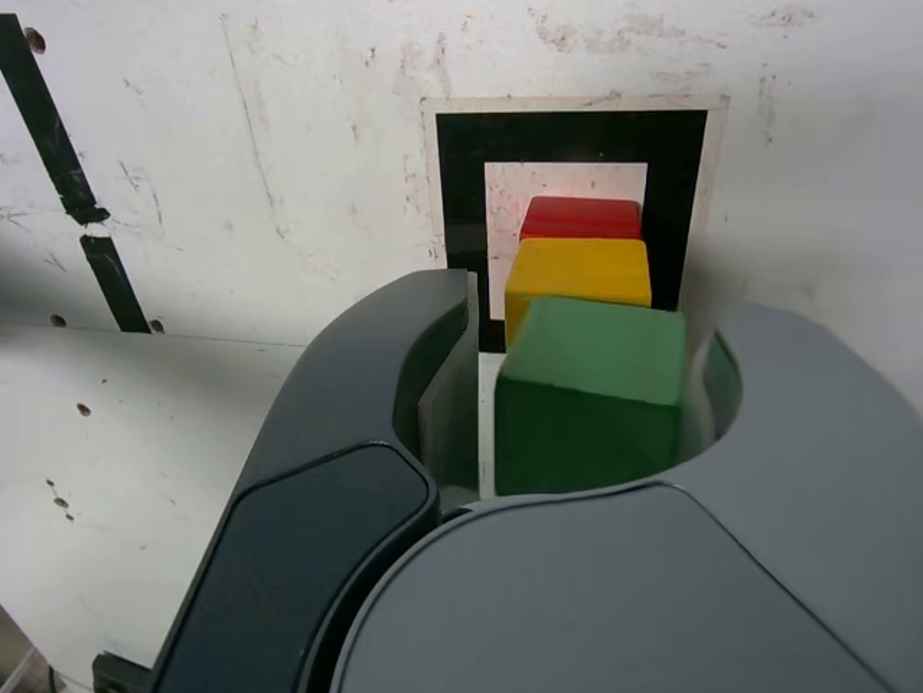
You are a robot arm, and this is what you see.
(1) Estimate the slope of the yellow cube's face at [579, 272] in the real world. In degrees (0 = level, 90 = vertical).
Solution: 86 degrees
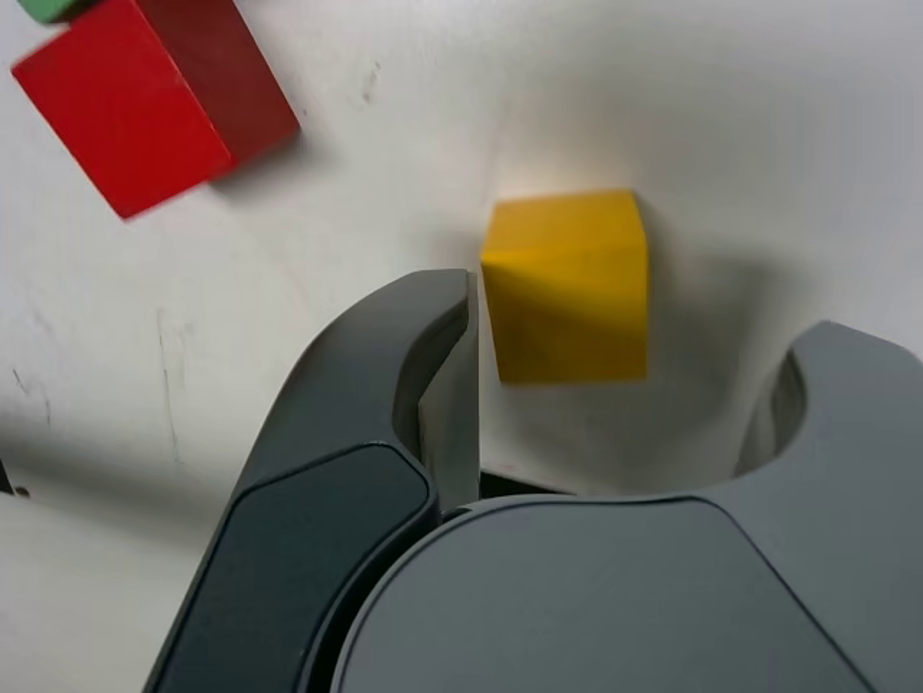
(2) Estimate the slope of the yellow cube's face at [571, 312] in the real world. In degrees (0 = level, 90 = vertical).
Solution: 7 degrees
